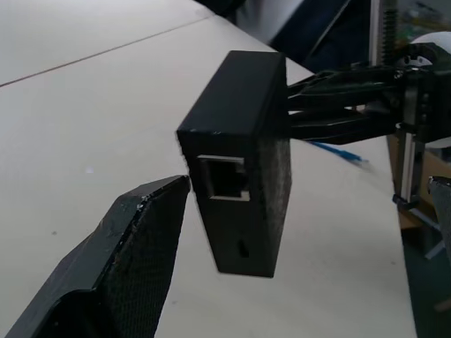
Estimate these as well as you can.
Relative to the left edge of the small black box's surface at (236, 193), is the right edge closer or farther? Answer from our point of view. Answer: closer
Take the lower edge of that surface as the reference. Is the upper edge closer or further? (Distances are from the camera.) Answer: closer
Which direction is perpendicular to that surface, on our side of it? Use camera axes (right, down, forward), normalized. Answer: x=-0.24, y=0.55, z=-0.80
